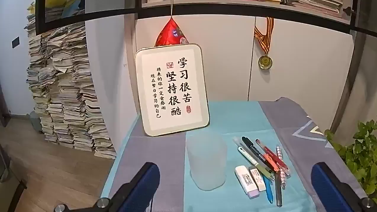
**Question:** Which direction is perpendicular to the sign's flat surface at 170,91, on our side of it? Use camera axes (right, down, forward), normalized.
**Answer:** [0.14, 0.04, -0.99]

